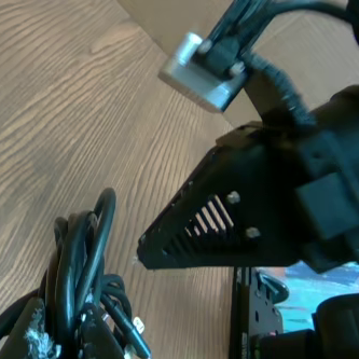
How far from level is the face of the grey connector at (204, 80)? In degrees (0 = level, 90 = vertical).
76 deg
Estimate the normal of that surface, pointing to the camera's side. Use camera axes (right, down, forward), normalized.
(-0.04, 0.32, -0.95)
